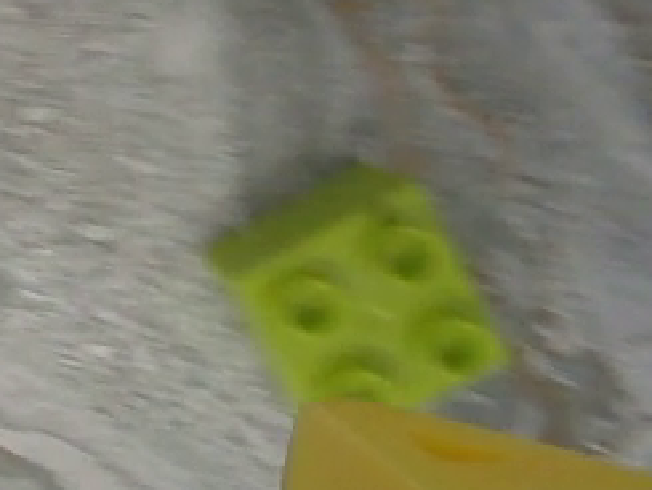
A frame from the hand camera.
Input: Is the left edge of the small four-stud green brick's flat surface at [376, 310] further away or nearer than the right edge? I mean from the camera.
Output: nearer
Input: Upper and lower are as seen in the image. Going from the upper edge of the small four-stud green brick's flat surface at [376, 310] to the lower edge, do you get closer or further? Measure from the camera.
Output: further
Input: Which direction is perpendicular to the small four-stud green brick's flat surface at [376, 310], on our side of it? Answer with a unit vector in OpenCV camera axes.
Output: [0.35, 0.22, -0.91]
